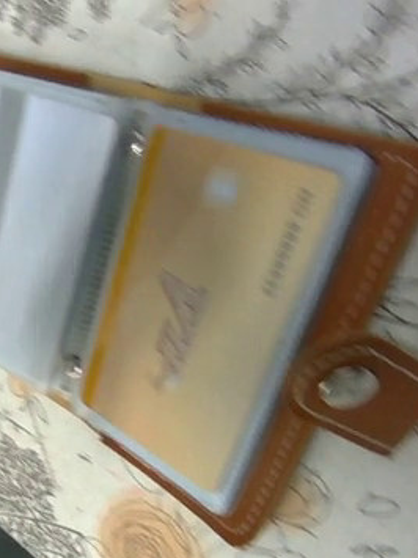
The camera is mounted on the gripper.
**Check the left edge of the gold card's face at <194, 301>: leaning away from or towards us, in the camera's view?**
away from us

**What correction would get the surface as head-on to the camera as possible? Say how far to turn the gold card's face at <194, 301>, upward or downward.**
turn it upward by 6 degrees

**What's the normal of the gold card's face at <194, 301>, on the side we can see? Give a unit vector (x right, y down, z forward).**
(-0.57, 0.06, -0.82)

